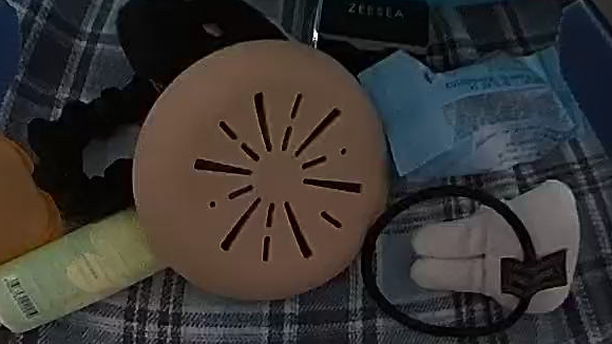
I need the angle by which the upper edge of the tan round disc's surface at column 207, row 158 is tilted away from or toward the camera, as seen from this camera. toward by 10 degrees
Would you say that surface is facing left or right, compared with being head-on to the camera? right
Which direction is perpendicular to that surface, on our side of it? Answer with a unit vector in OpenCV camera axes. x=0.48, y=0.17, z=-0.86
